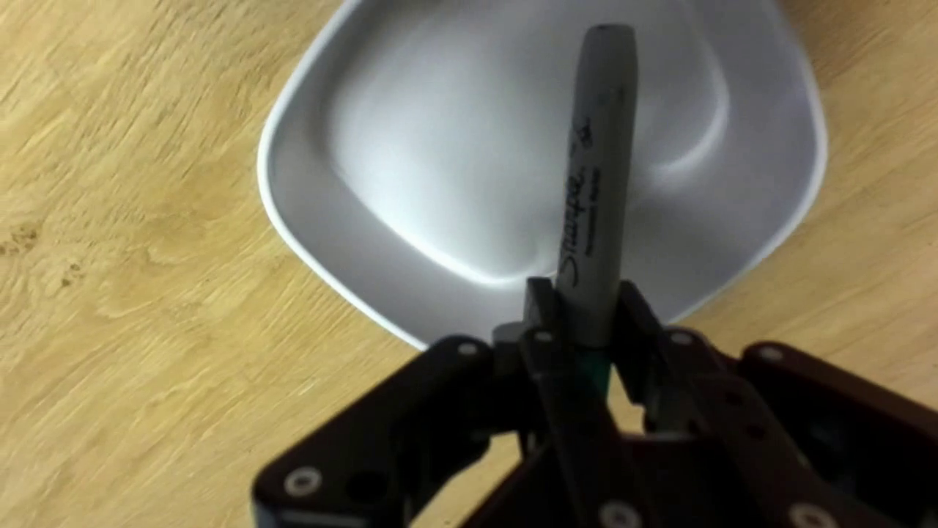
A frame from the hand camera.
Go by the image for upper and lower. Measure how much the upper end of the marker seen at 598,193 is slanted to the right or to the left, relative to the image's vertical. to the right by 5°
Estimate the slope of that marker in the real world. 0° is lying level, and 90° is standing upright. 27°
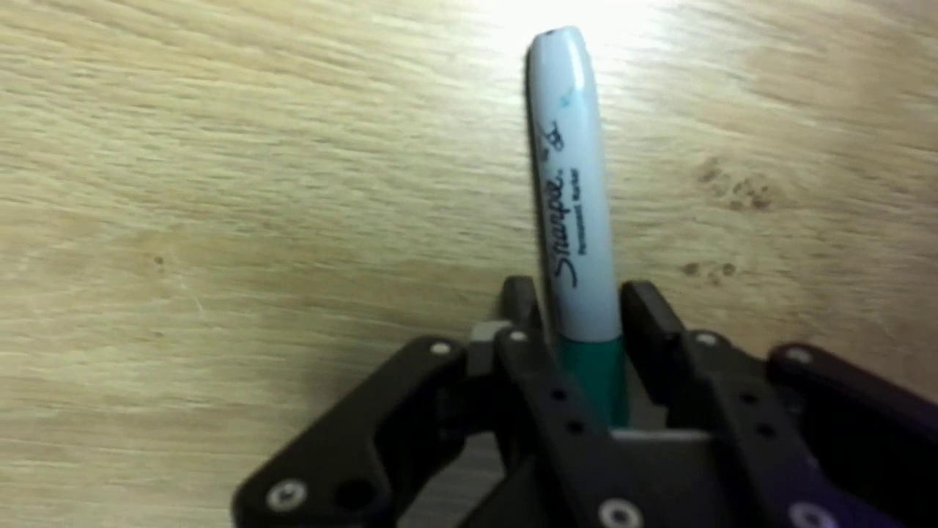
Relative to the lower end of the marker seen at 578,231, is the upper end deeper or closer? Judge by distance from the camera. closer
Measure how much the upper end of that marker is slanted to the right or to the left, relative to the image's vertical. to the left by 6°
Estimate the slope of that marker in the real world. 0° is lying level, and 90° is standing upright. 6°
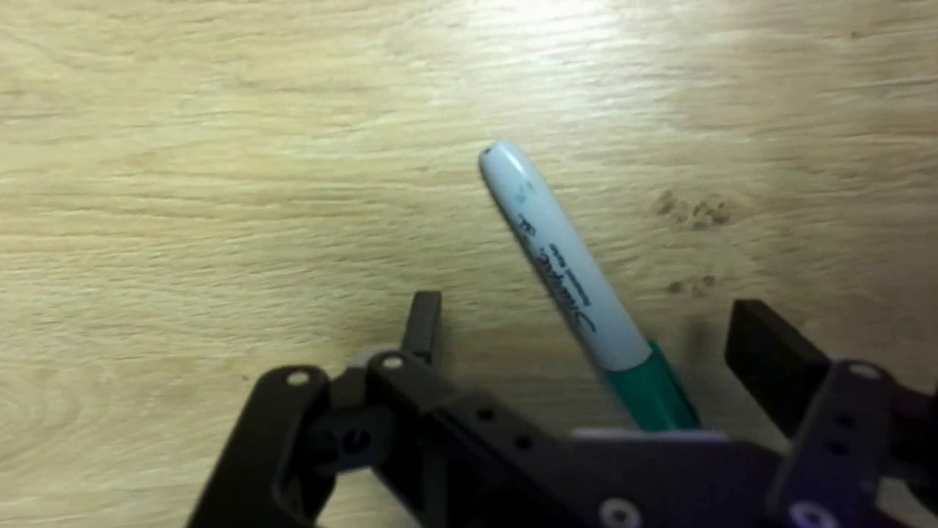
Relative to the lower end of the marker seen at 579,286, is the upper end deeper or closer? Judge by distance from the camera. closer
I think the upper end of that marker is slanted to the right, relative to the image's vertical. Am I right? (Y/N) N
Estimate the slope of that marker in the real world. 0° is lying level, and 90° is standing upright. 2°
